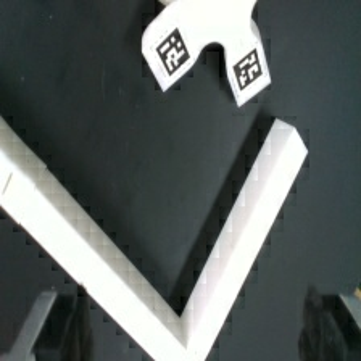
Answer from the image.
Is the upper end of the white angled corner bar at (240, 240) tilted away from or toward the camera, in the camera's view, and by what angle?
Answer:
2 degrees toward
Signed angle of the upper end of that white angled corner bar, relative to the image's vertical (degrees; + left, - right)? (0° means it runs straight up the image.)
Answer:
-26
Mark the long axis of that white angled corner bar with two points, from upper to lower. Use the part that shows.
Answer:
(294, 128) and (187, 350)
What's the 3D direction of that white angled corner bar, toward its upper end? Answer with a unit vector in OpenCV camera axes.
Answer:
(0.63, -0.77, -0.09)
